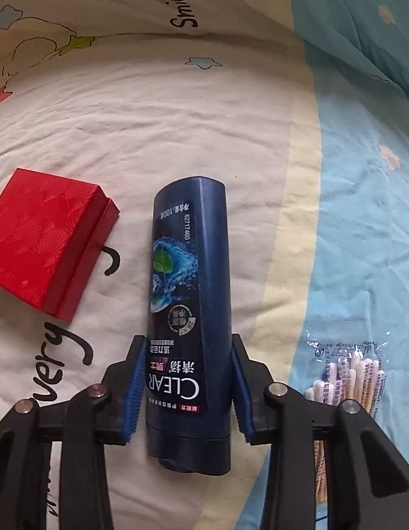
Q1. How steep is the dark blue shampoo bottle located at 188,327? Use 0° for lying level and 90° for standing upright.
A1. 0 degrees

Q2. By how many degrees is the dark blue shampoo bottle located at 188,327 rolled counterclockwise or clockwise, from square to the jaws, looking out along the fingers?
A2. 1 degree CW

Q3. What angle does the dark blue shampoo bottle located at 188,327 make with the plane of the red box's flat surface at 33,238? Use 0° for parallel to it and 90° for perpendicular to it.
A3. 1 degree

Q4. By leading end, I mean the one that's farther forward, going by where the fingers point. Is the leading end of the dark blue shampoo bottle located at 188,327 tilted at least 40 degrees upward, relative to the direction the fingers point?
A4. yes

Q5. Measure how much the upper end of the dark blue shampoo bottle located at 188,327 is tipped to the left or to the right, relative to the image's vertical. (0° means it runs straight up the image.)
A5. 1 degree right

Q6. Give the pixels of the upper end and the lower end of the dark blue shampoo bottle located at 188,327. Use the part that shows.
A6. 189,176 and 186,476

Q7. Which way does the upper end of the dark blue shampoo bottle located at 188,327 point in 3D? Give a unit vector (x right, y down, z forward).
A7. [-0.01, -0.96, 0.27]

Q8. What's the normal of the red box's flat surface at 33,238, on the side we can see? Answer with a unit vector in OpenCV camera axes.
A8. [0.05, -0.26, -0.96]

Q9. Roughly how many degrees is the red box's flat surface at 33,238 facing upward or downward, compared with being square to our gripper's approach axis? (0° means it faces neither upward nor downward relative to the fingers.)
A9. 27 degrees up

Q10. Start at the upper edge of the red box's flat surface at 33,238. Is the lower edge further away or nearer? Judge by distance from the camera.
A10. nearer

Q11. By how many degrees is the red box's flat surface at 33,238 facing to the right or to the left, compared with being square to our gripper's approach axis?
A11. 2 degrees left

